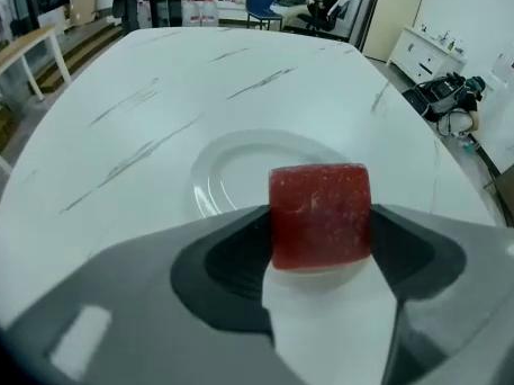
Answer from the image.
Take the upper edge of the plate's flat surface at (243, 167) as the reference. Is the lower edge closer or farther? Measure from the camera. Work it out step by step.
Normal (right, down, forward): (-0.01, -0.38, -0.93)
Result: Closer
